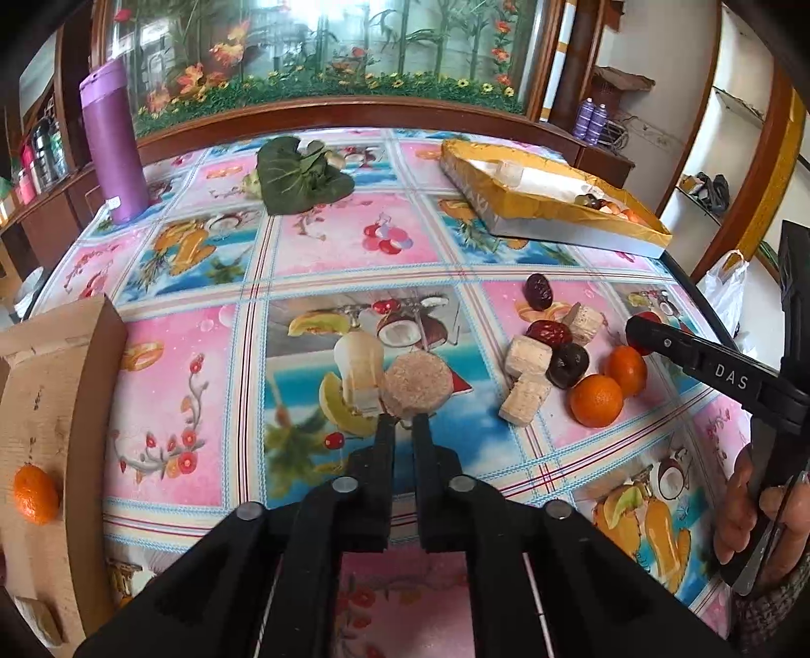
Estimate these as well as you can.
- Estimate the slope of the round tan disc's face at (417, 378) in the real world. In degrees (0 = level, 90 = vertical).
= 4°
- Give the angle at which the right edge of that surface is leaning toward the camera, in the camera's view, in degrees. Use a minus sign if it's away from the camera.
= -5
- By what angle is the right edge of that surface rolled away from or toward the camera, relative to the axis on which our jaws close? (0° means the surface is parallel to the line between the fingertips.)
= away by 1°
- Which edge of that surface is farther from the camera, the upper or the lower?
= upper
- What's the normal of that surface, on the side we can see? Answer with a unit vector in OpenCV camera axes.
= (0.03, -0.63, -0.78)
